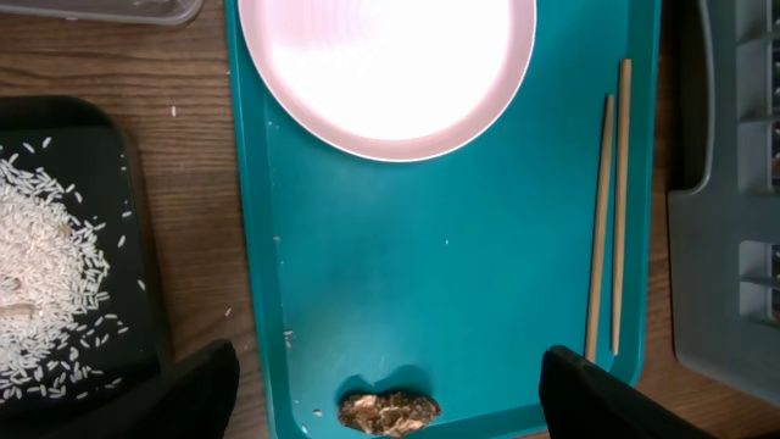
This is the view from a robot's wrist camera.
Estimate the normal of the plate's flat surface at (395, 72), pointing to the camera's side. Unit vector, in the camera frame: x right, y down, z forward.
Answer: (0.24, 0.12, -0.96)
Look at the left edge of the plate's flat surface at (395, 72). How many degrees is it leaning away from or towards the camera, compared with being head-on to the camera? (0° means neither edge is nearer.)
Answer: 15° towards
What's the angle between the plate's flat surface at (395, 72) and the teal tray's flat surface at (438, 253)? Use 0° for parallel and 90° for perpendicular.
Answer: 0°
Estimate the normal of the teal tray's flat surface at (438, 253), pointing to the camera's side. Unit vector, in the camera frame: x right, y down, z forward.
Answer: (0.23, 0.13, -0.96)
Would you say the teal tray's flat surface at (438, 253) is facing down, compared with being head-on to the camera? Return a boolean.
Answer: True
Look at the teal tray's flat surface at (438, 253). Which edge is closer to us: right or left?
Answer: Left
